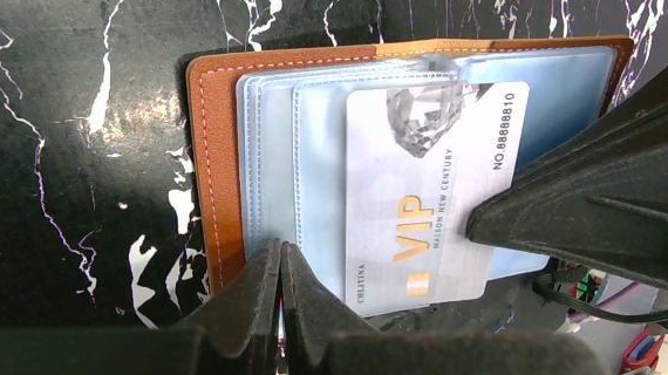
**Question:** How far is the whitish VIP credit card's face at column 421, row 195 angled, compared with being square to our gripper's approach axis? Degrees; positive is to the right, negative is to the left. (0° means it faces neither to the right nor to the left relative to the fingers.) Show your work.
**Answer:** Normal (right, down, forward): [0.22, 0.46, -0.86]
Fingers: [-0.07, -0.75, 0.65]
Result: 8

